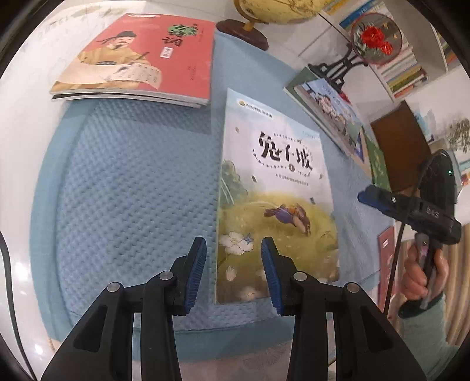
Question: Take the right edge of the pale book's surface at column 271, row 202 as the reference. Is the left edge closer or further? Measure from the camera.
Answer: closer

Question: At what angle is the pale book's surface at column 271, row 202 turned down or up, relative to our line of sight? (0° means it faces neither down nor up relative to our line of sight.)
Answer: up by 17°

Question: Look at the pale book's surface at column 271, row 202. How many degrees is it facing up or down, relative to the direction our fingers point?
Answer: up by 33°

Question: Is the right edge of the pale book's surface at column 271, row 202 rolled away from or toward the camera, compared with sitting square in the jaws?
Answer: away

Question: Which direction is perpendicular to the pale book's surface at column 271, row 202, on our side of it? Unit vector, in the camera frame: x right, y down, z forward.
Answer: (0.45, -0.29, -0.84)

